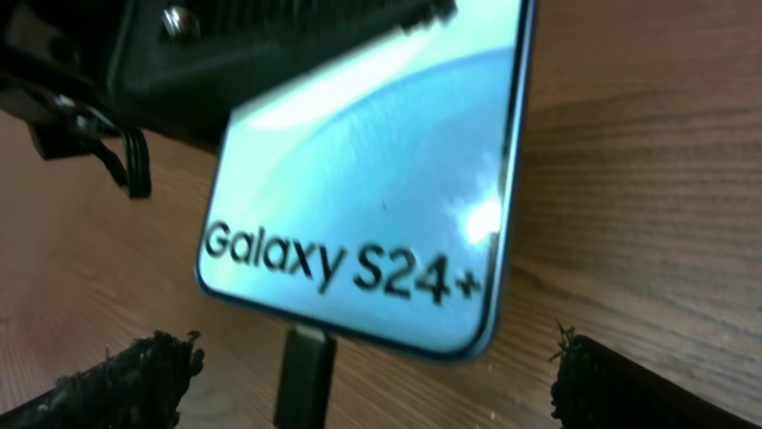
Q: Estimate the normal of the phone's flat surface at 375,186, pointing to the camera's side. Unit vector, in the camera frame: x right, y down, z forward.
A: (-0.42, -0.19, -0.89)
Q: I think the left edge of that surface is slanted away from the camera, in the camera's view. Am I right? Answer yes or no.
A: yes
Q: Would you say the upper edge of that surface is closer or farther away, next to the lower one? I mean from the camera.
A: farther away
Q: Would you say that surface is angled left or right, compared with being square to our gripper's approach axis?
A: left
